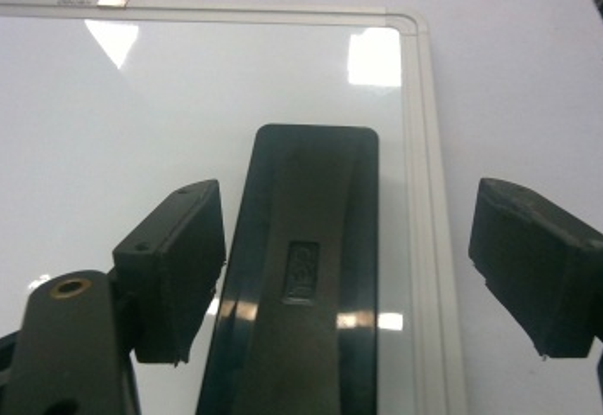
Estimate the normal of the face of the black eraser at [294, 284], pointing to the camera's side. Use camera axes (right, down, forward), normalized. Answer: x=-0.07, y=-0.52, z=-0.85
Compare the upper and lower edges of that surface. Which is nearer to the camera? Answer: lower
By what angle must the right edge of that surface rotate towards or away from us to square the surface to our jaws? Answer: turn it 2 deg away from us
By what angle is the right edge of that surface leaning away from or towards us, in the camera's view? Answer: 5 deg towards
